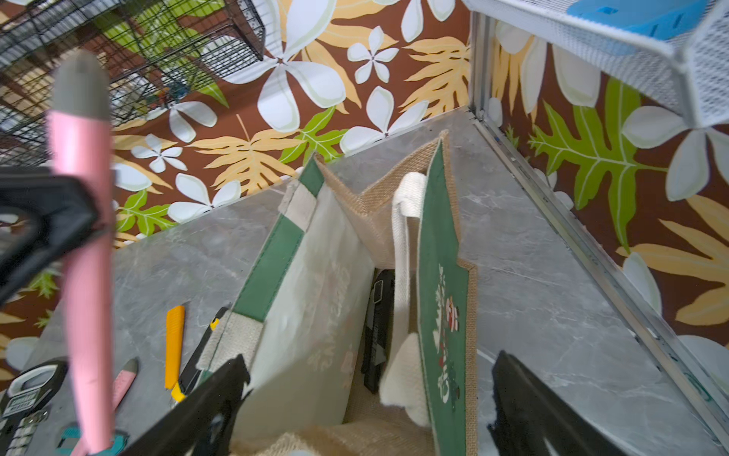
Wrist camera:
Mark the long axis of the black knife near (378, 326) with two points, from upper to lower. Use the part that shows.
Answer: (384, 269) and (370, 393)
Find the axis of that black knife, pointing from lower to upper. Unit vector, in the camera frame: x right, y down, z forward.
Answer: x=0.15, y=-0.89, z=0.44
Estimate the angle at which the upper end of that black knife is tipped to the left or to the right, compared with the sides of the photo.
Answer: 6 degrees right
